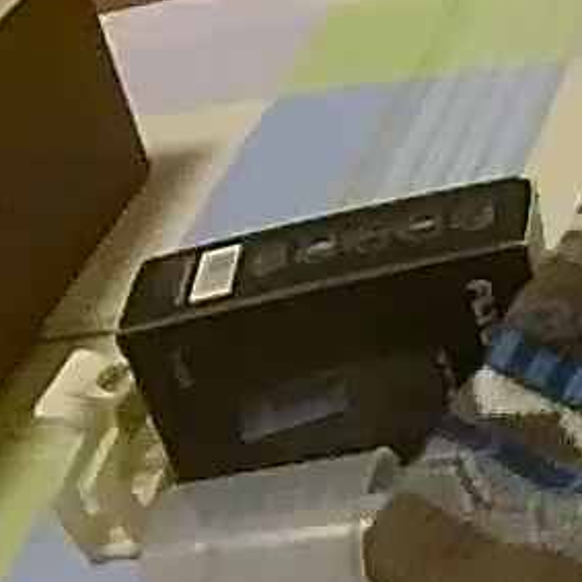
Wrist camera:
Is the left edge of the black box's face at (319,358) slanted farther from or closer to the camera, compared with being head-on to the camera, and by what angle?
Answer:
5 degrees farther from the camera
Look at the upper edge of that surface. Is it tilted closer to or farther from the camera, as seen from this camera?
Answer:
closer to the camera
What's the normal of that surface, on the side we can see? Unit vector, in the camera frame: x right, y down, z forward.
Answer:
x=-0.09, y=0.47, z=-0.88
